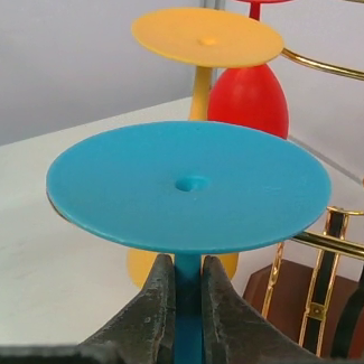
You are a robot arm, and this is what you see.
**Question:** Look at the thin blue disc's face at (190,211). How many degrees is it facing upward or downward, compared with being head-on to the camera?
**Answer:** upward by 54°

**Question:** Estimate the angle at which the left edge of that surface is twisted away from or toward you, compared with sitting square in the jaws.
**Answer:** toward me by 2°

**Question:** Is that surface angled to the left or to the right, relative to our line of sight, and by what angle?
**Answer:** to the right by 3°

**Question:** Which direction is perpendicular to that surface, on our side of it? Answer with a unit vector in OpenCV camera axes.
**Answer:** x=0.02, y=-0.84, z=-0.54

